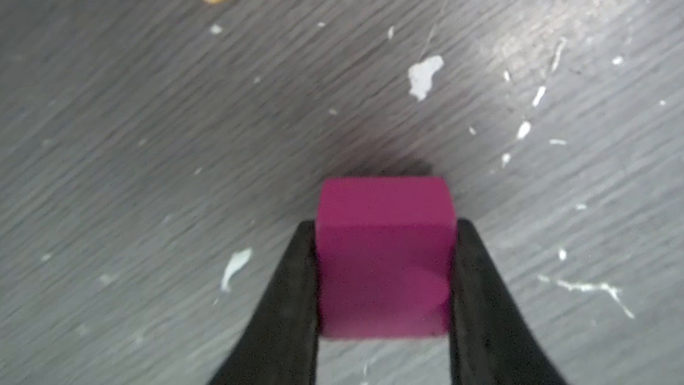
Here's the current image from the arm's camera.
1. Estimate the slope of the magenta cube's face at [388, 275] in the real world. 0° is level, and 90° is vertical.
8 degrees
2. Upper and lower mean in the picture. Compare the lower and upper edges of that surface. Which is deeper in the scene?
The lower edge
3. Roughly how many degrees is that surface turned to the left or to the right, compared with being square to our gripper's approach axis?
0 degrees
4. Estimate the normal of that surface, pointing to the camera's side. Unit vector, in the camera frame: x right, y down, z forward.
x=-0.07, y=0.51, z=-0.86
